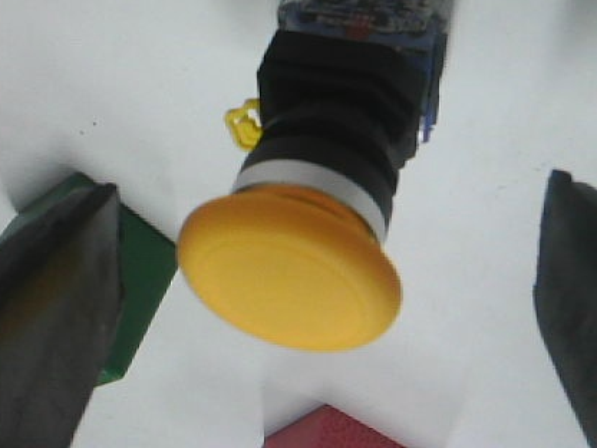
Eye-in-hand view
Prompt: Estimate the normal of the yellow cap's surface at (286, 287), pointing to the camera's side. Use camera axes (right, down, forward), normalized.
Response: x=-0.25, y=0.78, z=-0.58

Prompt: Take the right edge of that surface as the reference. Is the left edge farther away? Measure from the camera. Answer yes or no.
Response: Yes.

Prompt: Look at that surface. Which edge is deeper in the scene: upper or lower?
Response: The lower edge.

